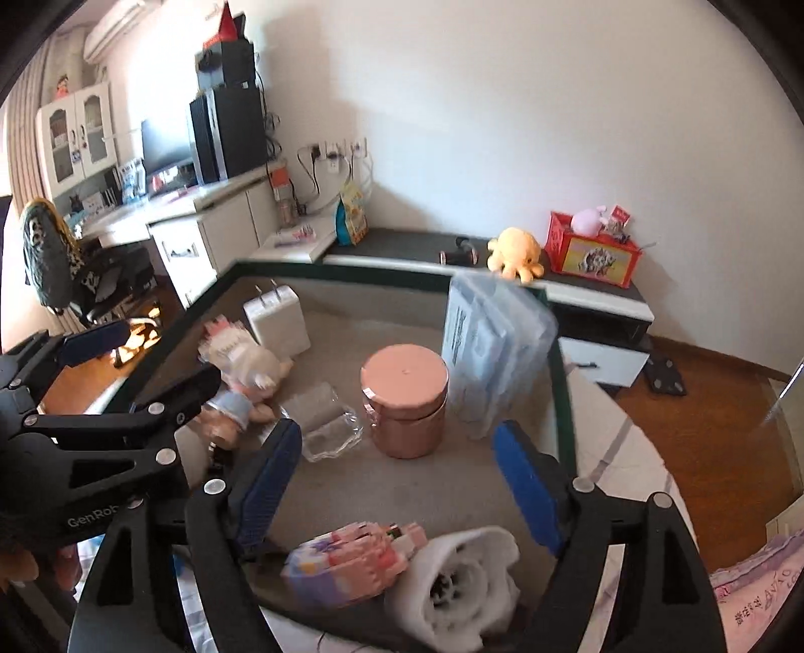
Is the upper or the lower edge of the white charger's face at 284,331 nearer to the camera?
upper
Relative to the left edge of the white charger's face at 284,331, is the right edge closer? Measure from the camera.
no
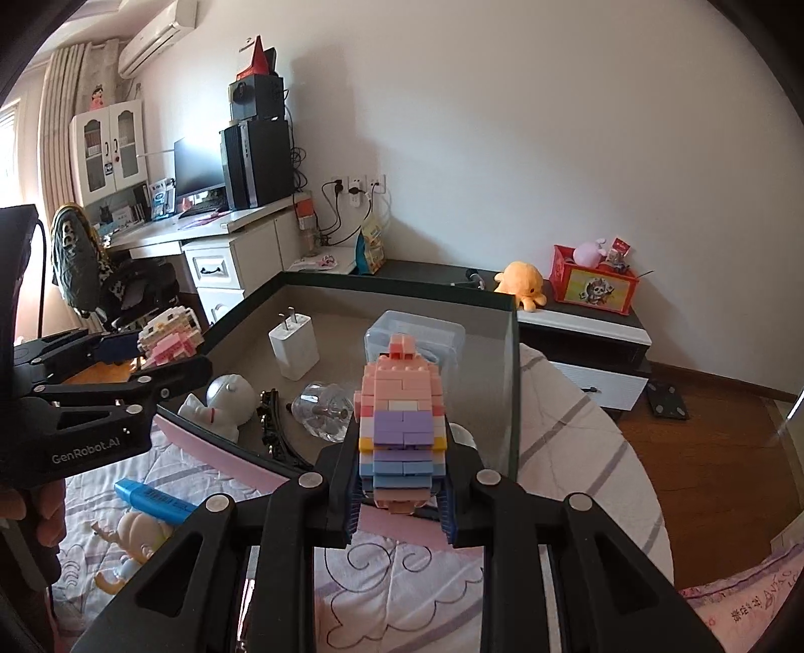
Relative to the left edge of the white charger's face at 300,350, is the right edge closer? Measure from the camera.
no
